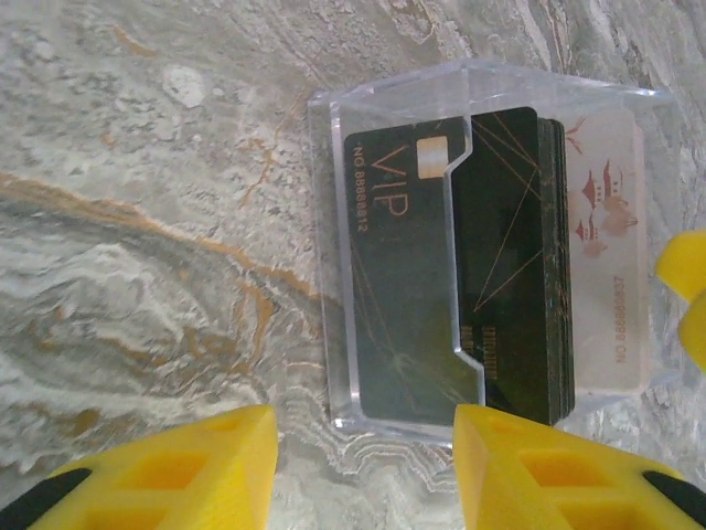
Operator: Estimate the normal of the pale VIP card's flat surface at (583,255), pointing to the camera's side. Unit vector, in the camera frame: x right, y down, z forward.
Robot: (0.09, 0.03, -1.00)
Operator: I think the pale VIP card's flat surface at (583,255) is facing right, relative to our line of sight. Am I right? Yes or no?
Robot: yes
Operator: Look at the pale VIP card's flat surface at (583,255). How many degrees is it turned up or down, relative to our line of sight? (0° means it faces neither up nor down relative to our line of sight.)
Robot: 1 degree down
